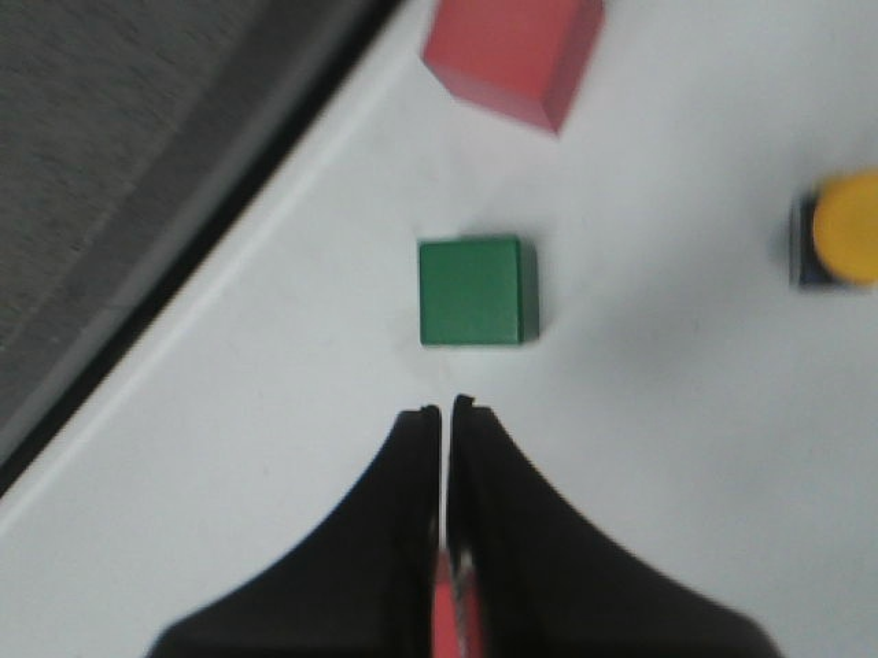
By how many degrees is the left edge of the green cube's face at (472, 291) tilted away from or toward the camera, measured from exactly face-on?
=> 17° away.
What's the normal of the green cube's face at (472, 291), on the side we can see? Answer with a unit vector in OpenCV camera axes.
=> [-0.34, 0.04, -0.94]
